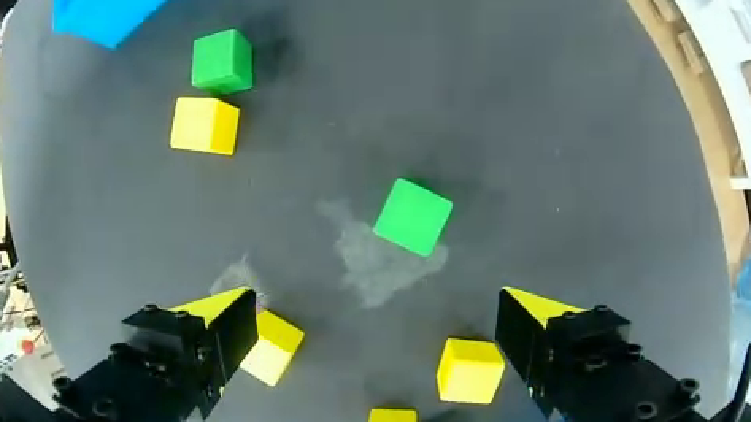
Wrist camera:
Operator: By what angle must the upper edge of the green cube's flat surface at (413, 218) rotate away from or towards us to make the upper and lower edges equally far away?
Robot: Turn it away from us by 6 degrees
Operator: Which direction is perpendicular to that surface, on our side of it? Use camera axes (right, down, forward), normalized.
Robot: (-0.11, 0.09, -0.99)
